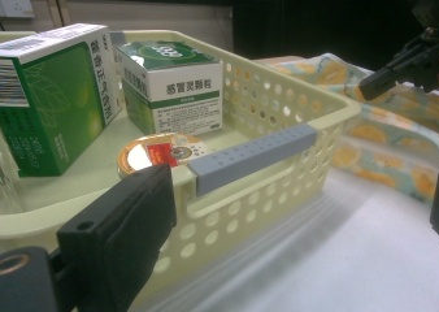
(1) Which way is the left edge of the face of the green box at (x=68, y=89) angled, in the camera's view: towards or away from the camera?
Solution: towards
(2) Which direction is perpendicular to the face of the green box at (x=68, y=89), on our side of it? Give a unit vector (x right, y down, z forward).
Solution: (1.00, 0.05, -0.05)
